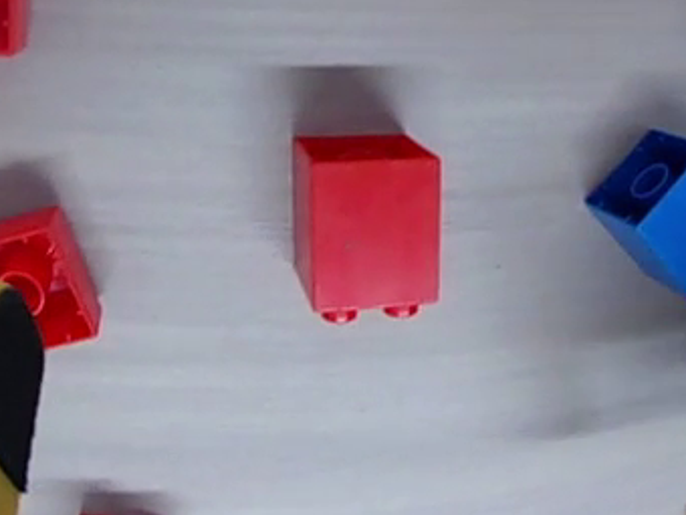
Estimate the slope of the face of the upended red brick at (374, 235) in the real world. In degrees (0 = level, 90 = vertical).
1 degree

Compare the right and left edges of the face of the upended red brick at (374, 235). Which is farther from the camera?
Right

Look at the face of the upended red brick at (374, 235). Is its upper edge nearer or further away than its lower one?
Nearer

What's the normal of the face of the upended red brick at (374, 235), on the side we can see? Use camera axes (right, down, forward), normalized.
(0.20, 0.30, -0.93)

